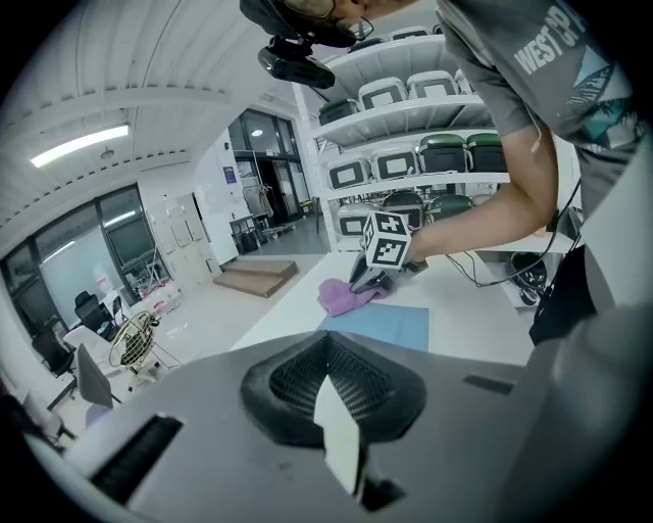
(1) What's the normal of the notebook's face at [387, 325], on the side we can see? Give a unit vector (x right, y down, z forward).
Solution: (-0.19, -0.88, -0.43)
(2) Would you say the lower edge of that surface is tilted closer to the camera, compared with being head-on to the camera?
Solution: yes
